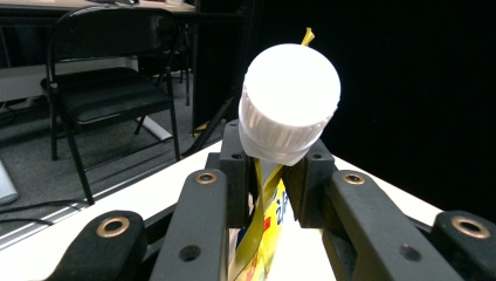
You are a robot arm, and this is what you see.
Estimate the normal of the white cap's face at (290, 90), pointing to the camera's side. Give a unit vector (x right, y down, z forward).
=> (-0.02, -0.23, -0.97)
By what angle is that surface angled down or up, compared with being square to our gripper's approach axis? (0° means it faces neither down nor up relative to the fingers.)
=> 31° up
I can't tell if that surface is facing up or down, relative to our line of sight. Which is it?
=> up
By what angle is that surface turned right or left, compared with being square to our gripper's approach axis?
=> 1° left
